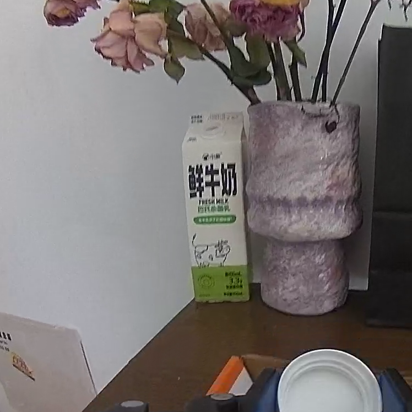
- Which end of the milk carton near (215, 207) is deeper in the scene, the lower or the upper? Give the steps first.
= Ends: lower (220, 303); upper (214, 112)
Axis, upper to lower (right, down, forward): (0.05, 0.98, 0.17)
Result: lower
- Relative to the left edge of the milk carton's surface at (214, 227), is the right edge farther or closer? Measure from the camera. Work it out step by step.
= Normal (right, down, forward): (-0.19, 0.18, -0.96)
Result: closer
